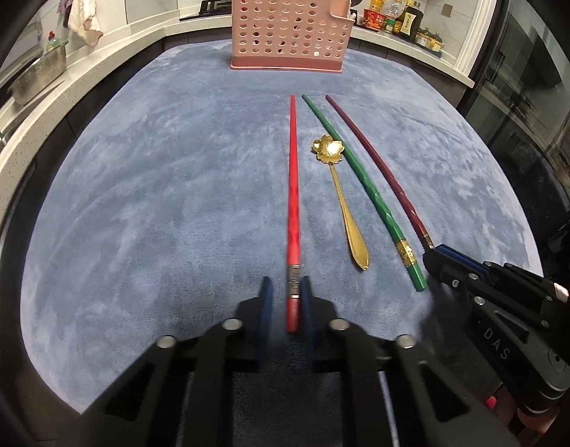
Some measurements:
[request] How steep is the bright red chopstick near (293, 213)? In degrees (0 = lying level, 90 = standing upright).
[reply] 0°.
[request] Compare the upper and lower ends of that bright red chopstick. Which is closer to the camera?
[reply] The lower end.
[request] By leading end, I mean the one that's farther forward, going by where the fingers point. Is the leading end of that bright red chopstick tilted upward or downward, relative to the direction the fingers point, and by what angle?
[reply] 46° upward.
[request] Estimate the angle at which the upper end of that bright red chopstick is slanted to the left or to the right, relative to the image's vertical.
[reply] 0°.
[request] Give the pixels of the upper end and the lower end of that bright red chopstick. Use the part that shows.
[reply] (292, 95) and (293, 332)
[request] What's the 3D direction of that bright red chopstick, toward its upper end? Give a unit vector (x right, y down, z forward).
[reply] (0.02, -0.87, 0.50)
